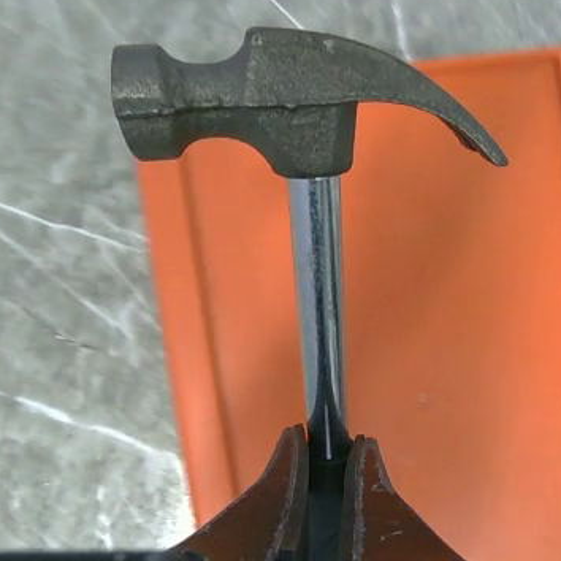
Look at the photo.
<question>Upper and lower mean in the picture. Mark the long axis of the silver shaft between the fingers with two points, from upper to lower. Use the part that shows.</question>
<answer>(311,177) and (330,456)</answer>
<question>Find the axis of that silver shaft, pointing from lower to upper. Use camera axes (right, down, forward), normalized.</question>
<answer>[-0.08, -0.94, -0.32]</answer>
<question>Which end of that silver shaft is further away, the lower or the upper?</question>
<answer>The lower end</answer>
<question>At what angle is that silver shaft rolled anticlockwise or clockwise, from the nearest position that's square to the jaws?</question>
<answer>2 deg anticlockwise</answer>
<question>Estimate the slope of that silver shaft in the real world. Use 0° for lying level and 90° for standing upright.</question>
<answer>28 deg</answer>
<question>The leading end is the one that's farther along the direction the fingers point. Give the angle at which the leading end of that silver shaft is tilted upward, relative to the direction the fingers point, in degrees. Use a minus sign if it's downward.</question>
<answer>67</answer>
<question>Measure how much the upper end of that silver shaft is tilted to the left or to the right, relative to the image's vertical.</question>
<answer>4 deg to the left</answer>
